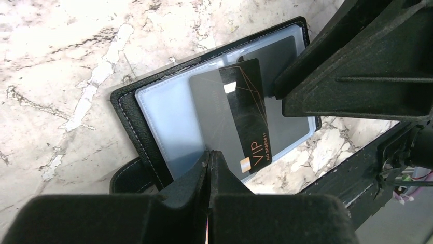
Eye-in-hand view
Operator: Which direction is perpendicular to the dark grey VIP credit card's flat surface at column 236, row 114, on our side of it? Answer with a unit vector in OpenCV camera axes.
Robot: [0.49, 0.17, -0.86]
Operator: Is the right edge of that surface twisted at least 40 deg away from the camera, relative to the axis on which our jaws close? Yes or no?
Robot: No.
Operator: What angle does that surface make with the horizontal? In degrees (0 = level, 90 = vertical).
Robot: 2 deg.
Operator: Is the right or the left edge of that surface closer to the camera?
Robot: Left.
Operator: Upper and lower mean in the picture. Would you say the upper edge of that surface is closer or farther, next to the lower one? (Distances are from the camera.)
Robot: Closer.
